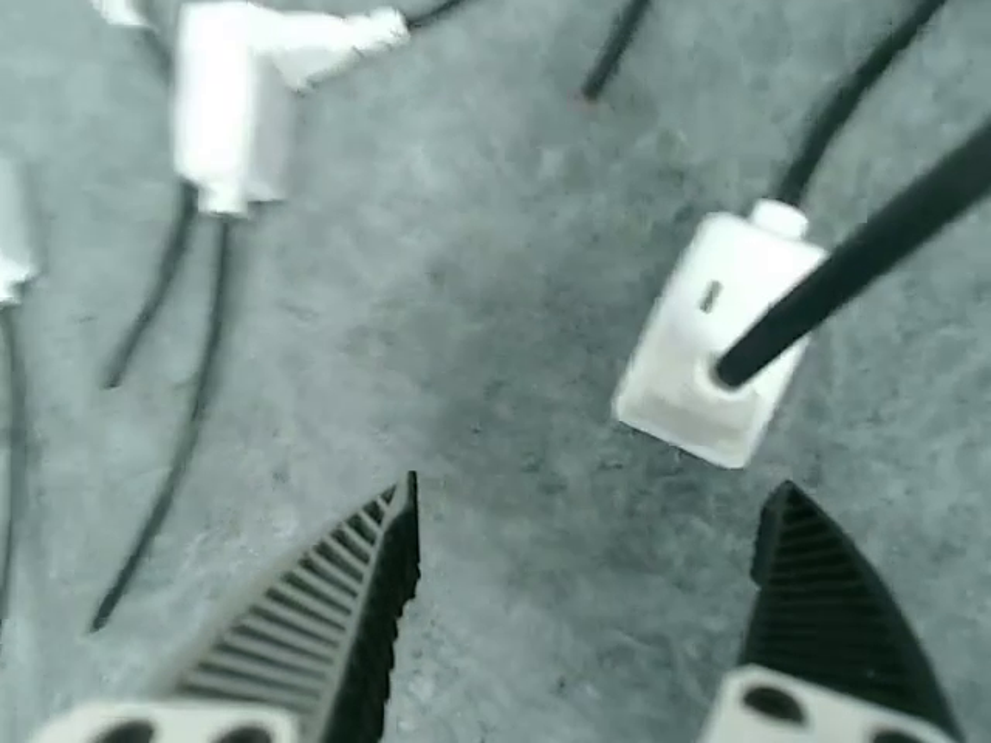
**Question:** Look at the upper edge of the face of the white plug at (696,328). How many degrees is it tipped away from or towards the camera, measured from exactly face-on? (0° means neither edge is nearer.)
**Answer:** Away from the camera by 7°.

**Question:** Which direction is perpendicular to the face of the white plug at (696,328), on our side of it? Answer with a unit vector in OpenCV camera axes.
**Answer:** (-0.30, -0.06, -0.95)

